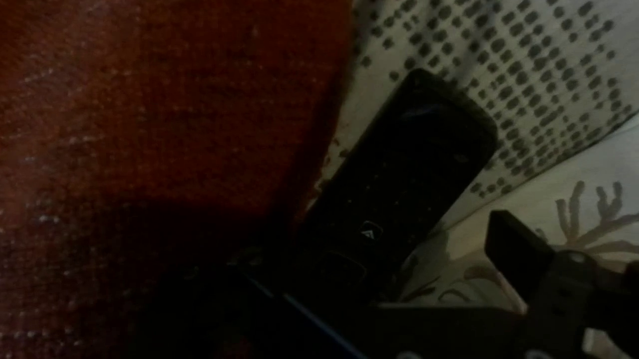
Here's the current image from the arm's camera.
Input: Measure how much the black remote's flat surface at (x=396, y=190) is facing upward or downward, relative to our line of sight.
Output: down by 21 degrees
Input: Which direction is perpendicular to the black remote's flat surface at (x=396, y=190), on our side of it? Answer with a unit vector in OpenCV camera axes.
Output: (-0.10, 0.33, -0.94)
